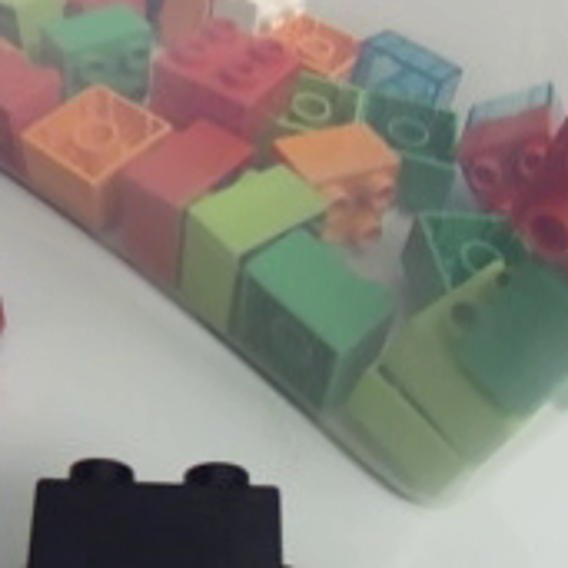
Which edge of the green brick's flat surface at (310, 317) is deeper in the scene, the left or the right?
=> The left edge.
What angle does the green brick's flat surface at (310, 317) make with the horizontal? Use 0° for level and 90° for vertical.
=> 87 degrees.
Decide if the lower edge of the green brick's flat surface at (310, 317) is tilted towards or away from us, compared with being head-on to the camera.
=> Away from us.
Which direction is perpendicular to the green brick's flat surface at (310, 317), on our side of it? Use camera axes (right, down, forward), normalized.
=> (-0.65, 0.53, -0.54)
